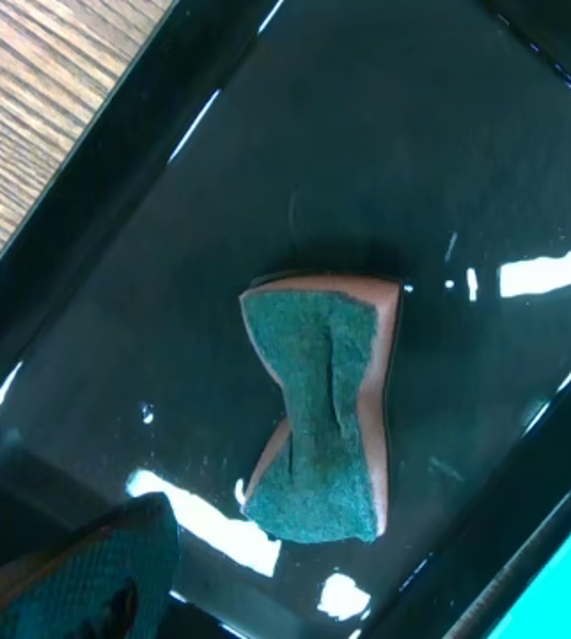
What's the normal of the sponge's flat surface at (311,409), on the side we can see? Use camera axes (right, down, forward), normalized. x=-0.32, y=0.24, z=-0.92
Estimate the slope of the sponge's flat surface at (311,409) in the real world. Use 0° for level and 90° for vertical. 8 deg
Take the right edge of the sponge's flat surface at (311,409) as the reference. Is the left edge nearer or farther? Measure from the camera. farther
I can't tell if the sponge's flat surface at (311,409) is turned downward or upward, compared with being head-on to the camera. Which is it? down
